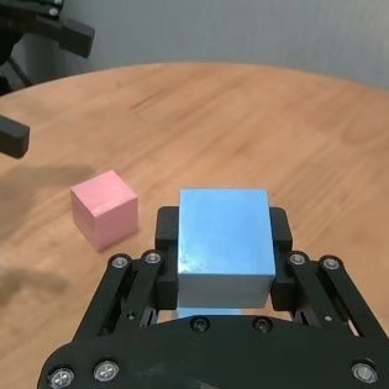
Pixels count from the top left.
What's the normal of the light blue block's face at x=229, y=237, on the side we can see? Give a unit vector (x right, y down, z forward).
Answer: x=0.02, y=-0.52, z=-0.86
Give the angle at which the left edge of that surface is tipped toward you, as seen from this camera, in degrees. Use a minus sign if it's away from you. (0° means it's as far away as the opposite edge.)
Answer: 5
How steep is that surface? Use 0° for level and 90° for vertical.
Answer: 15°
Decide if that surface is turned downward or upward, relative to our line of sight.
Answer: up
